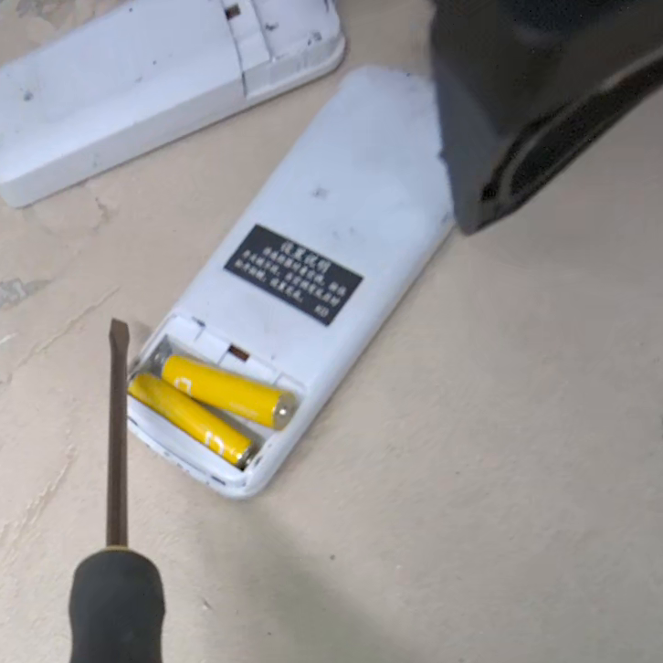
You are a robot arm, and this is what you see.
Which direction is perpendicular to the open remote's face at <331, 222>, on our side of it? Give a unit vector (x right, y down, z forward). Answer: x=0.11, y=-0.55, z=-0.83
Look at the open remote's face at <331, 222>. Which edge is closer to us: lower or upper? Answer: The lower edge.
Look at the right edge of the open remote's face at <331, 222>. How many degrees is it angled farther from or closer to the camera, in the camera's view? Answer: 7° farther from the camera.
